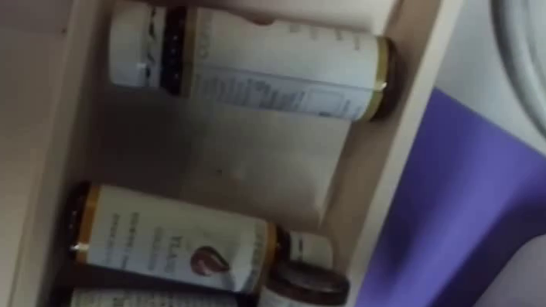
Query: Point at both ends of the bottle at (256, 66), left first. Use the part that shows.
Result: (109, 45) and (401, 86)
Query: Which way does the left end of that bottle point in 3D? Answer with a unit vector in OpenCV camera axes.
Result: x=-0.98, y=-0.12, z=-0.17
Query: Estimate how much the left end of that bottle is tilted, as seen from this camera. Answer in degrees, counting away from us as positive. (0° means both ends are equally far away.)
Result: -7
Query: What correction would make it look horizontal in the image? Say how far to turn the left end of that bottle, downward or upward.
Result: turn it 8° down
